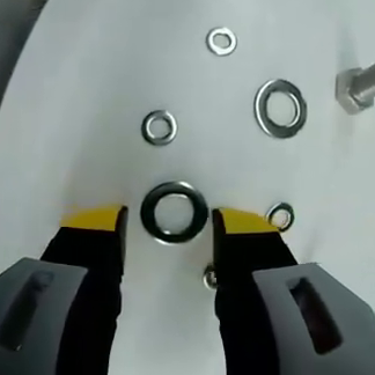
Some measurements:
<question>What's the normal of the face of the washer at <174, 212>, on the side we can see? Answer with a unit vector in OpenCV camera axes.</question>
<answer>x=0.09, y=0.10, z=-0.99</answer>
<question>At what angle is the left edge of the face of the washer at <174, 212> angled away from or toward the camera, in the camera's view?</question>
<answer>Toward by 2°.</answer>
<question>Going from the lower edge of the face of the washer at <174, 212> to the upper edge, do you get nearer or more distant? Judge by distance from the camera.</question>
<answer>Nearer.</answer>
